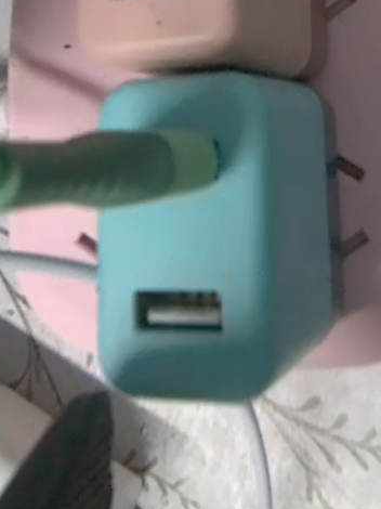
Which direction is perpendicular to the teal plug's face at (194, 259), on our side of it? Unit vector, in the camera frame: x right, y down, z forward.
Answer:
(-0.36, 0.15, -0.92)
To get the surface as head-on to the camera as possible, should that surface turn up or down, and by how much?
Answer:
turn it 9° up
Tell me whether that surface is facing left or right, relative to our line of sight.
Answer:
left
